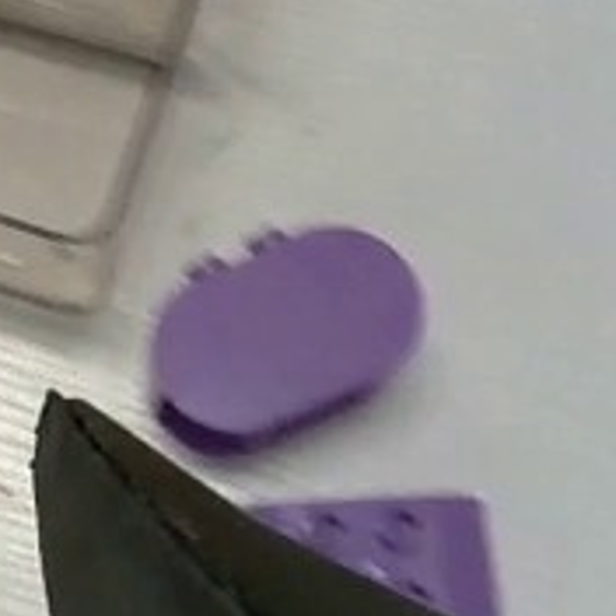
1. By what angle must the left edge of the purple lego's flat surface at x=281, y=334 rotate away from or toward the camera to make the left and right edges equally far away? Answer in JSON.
{"turn": "away", "degrees": 8}
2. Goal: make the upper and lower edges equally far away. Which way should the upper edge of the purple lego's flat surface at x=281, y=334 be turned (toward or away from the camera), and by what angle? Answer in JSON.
{"turn": "toward", "degrees": 14}
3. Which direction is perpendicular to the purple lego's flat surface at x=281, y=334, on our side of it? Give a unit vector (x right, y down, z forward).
(0.15, -0.26, -0.95)
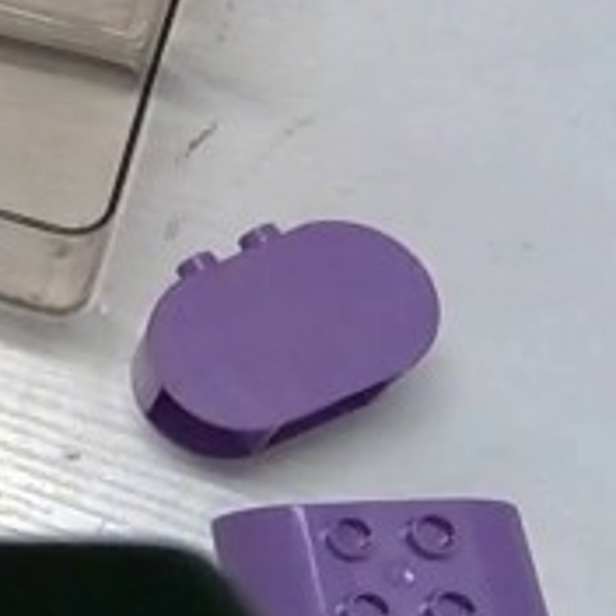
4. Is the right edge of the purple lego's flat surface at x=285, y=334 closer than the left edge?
No.
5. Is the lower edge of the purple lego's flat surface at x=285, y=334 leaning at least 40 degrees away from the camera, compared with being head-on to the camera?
No.
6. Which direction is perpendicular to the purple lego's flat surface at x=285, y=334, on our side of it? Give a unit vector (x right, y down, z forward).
(0.21, -0.30, -0.93)
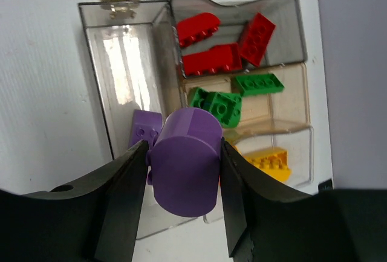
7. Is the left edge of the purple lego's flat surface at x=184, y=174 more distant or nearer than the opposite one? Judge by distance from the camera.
More distant.
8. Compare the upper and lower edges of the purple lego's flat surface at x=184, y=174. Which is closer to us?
The upper edge.
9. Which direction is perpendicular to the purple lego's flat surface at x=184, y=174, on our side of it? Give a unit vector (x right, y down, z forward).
(-0.12, 0.46, -0.88)
